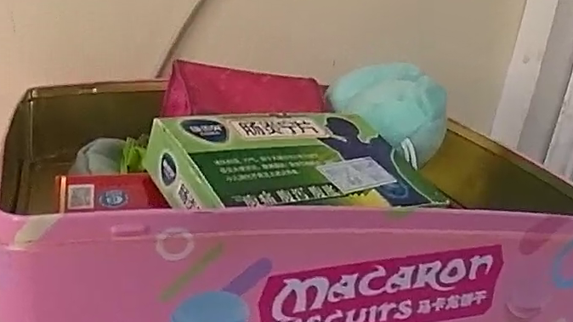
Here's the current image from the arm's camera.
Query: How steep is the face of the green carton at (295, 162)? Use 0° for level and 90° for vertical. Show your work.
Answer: Normal (right, down, forward): (0.35, -0.80, -0.49)
Up: (0.13, -0.95, -0.29)
Result: 19 degrees.
